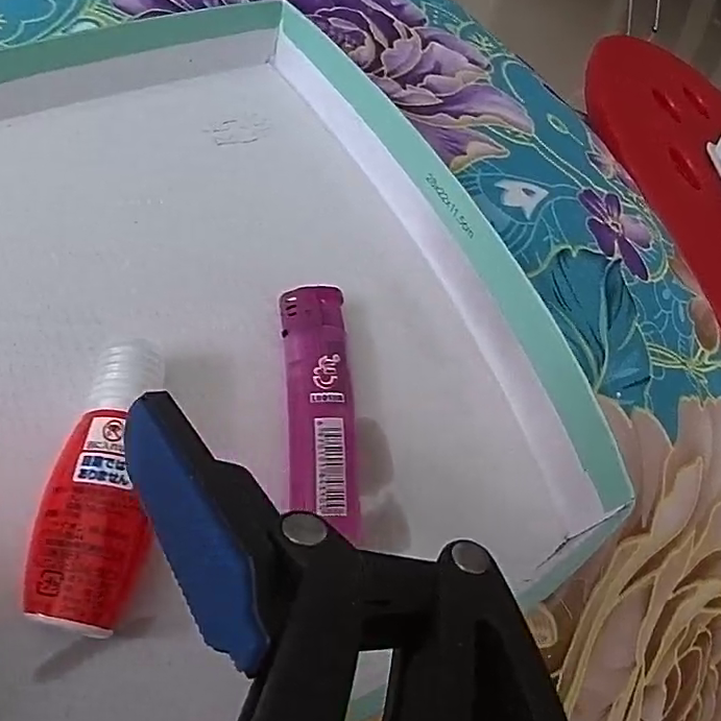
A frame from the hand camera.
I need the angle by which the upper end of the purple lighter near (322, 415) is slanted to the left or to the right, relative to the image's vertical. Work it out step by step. Ends: upper (304, 286); lower (330, 545)
Result: 6° to the left.
